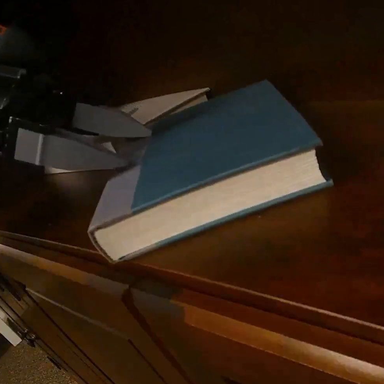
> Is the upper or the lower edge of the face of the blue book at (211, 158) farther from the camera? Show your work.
Normal (right, down, forward): [-0.40, -0.85, -0.35]
Result: upper
